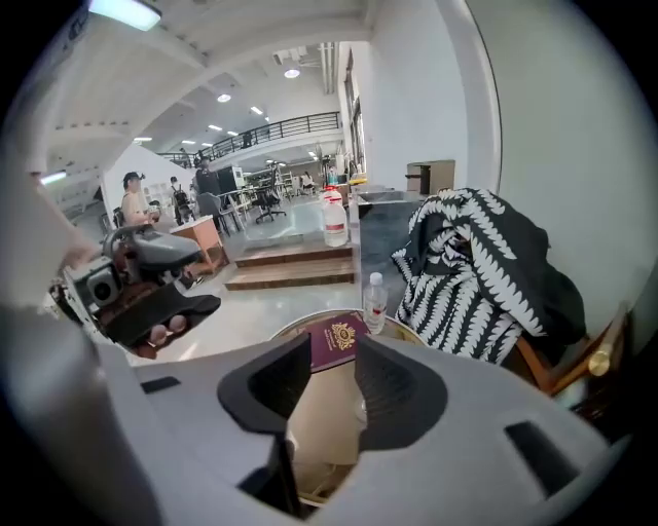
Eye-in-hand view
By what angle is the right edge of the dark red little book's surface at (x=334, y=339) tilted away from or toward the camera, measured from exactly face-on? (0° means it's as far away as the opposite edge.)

Toward by 7°.

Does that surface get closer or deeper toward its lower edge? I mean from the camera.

Closer.

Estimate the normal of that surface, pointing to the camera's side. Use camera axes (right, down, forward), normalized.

[-0.12, -0.86, -0.50]

